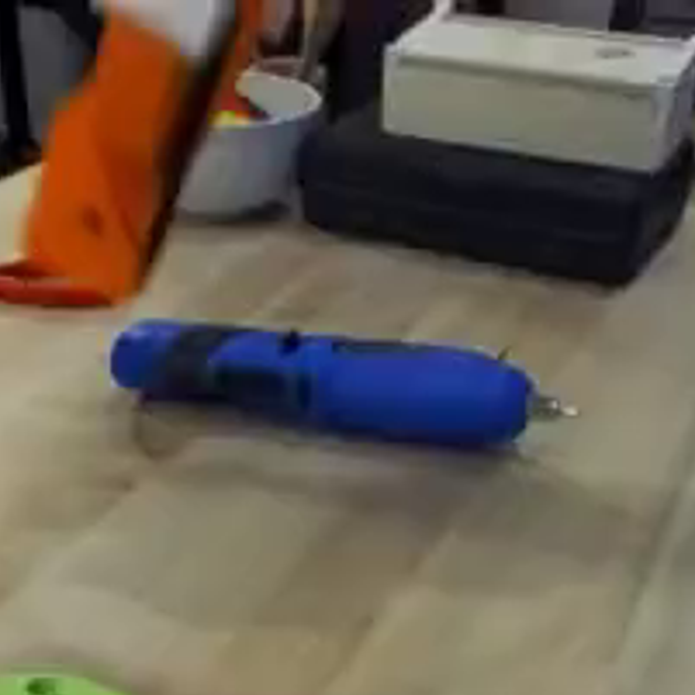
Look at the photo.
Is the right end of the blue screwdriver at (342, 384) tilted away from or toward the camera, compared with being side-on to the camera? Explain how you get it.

Ends: right (567, 418); left (112, 350)
Axis, left to right (right, down, forward): [0.95, 0.13, -0.27]
Result: toward the camera

